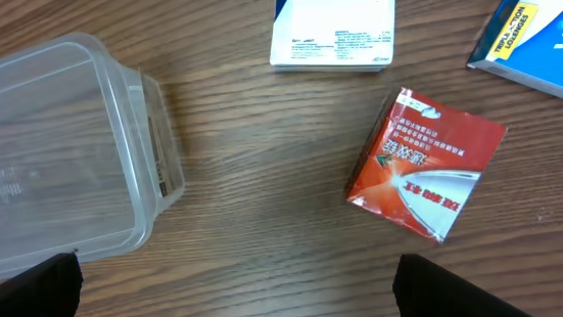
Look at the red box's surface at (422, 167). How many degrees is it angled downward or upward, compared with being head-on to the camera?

down by 5°

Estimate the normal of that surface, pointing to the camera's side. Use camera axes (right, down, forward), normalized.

[-0.11, 0.06, -0.99]

